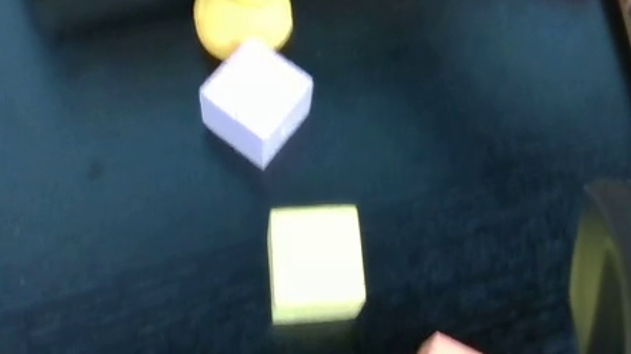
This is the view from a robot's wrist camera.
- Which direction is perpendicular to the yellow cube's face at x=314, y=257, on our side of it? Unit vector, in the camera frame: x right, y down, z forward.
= x=0.04, y=-0.26, z=-0.96
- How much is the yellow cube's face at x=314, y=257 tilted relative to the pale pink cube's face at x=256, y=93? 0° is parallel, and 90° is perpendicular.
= 5°
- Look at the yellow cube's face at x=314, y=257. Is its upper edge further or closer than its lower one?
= further
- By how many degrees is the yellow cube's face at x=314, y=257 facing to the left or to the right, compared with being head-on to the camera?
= 2° to the right
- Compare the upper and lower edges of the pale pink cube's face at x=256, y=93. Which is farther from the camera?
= the upper edge
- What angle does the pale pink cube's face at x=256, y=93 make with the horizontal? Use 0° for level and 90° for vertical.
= 1°
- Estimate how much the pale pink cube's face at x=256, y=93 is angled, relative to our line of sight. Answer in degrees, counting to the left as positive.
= 0
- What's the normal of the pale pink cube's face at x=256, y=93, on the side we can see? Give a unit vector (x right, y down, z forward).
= x=0.05, y=-0.35, z=-0.94
